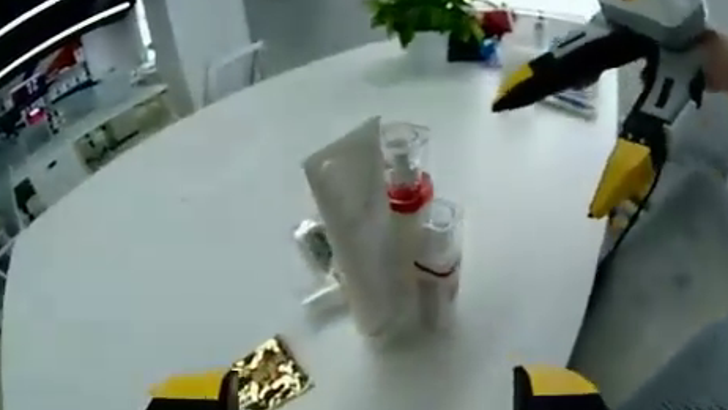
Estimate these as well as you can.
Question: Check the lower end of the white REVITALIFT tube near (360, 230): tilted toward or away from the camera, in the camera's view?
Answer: Away from the camera.

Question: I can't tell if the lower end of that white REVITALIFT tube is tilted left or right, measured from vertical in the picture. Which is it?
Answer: Right.

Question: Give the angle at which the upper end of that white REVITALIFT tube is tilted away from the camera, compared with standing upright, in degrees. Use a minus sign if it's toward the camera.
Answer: 4

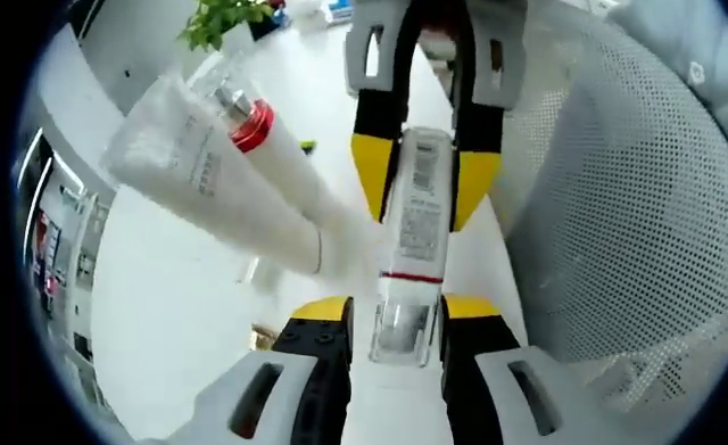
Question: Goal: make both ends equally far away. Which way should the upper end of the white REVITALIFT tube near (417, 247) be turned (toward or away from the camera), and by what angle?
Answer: Turn it 15° toward the camera.

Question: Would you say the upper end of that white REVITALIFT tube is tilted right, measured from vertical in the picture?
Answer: Yes.

